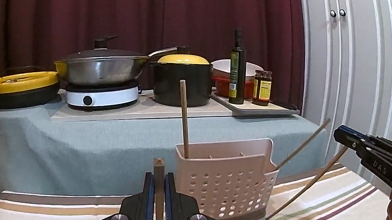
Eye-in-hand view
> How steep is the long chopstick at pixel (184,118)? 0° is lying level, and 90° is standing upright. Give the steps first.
Ends: upper (182,79); lower (186,158)
Axis, lower to upper (right, down, forward): [-0.02, -0.89, -0.46]
Up: [0.05, -0.97, -0.22]
Result: 75 deg.
